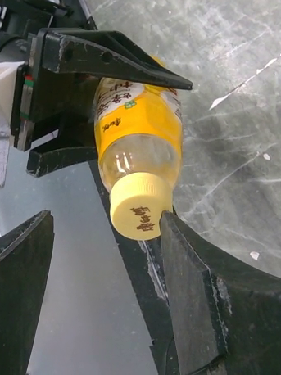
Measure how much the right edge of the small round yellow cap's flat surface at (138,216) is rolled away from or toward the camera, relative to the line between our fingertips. 5° toward
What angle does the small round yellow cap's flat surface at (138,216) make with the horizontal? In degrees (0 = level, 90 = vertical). 46°
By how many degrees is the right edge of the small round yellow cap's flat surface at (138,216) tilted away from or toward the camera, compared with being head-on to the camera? 4° toward
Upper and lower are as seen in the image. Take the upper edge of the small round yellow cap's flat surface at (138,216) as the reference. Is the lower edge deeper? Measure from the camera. Yes
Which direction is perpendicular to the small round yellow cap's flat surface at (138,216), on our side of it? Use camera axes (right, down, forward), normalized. [-0.04, 0.49, -0.87]
